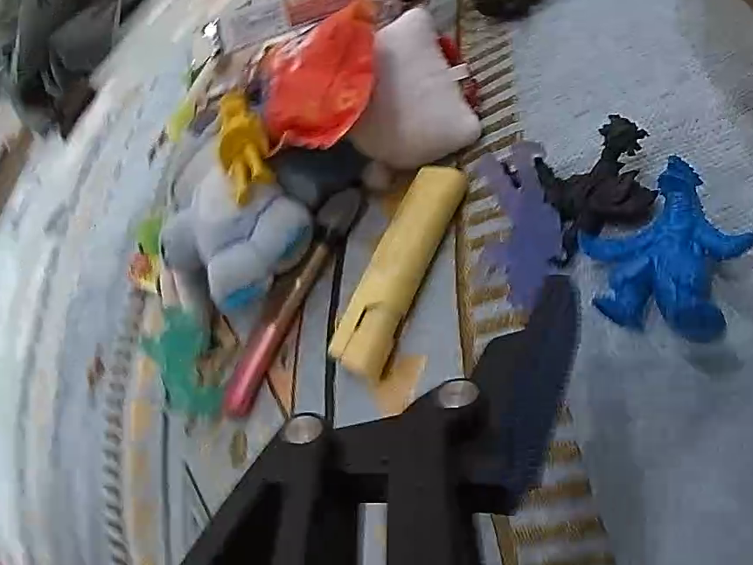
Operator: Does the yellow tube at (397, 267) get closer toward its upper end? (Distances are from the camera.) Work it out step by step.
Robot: Ends: upper (449, 164); lower (351, 371)
Axis, lower to upper (right, down, forward): [0.45, -0.87, 0.17]
Result: No.
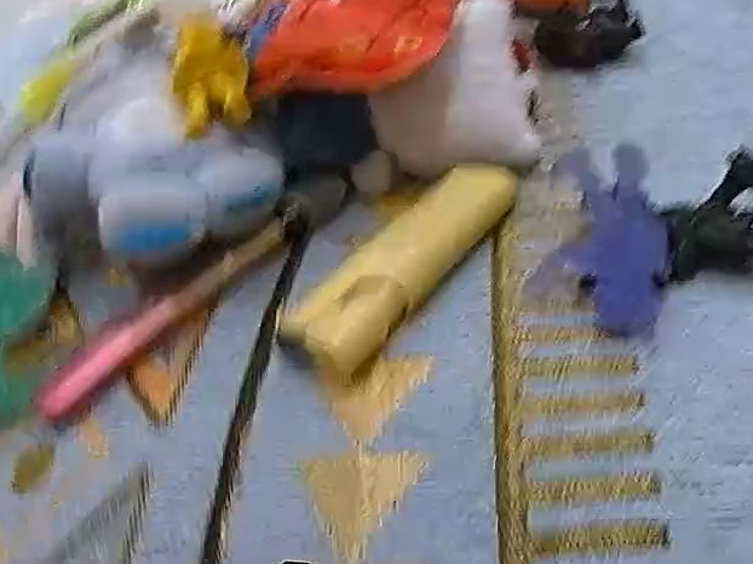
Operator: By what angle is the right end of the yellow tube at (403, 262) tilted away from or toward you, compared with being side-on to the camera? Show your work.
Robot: Ends: right (508, 166); left (301, 361)
Axis, left to right (right, down, forward): [0.61, -0.57, 0.55]
Result: 38 deg away.
